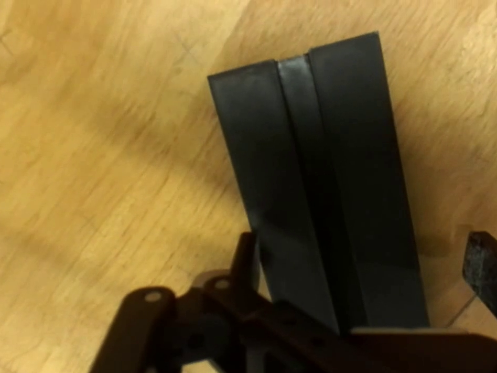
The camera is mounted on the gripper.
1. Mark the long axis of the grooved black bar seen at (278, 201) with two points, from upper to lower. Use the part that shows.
(242, 67) and (315, 336)
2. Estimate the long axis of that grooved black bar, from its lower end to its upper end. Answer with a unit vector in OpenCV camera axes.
x=-0.27, y=-0.94, z=-0.20
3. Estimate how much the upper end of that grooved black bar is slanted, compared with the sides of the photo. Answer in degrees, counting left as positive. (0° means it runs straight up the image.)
15
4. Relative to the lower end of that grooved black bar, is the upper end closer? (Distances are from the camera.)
Yes
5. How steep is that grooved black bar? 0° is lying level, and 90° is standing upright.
0°
